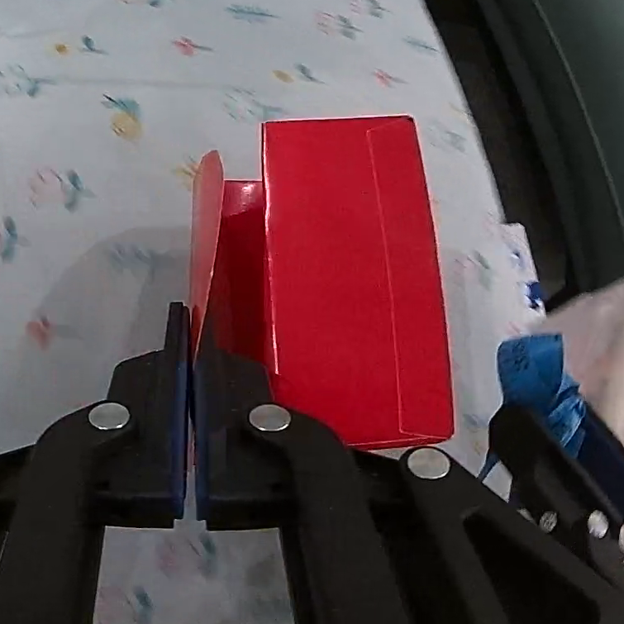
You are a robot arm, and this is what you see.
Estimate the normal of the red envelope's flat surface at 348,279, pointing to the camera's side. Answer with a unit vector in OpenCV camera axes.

(0.13, -0.18, -0.98)

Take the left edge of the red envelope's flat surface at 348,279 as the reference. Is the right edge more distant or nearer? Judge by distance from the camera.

More distant

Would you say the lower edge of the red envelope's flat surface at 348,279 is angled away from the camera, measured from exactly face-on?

No

